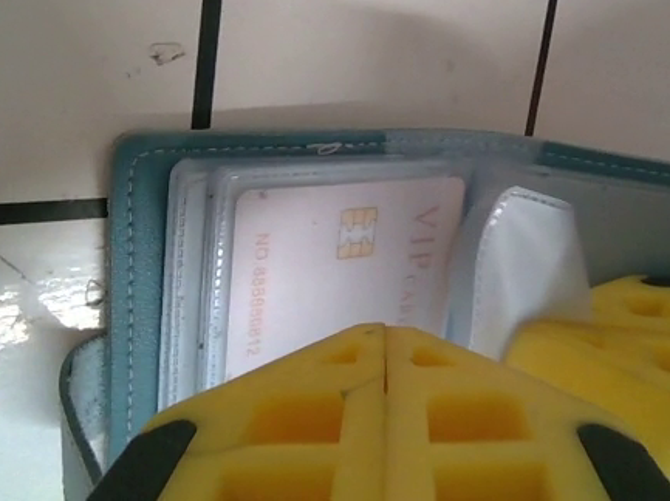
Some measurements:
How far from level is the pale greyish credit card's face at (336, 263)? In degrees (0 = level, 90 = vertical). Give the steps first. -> Normal (right, down, forward): [0.46, 0.39, -0.80]
Up: [0.52, 0.37, -0.77]
Result: 4 deg
